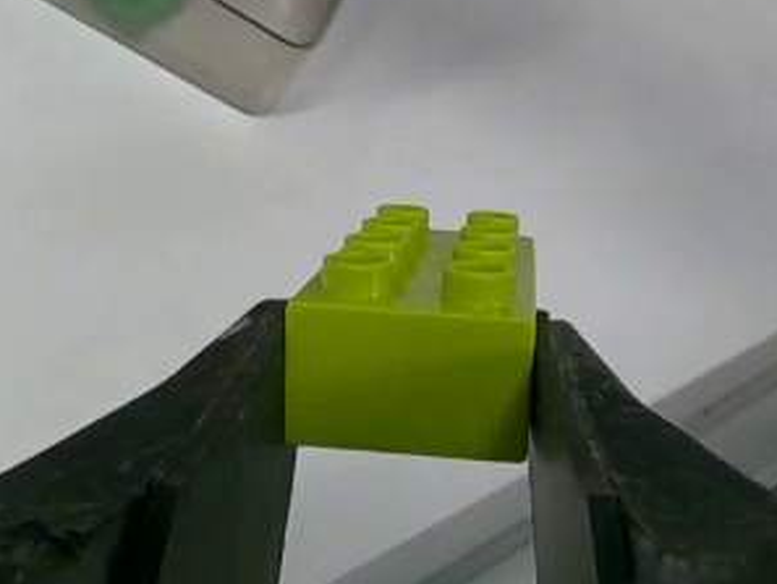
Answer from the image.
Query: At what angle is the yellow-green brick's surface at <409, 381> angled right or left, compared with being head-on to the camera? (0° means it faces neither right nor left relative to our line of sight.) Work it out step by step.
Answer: Normal (right, down, forward): x=-0.15, y=0.27, z=-0.95
Result: 8 degrees left
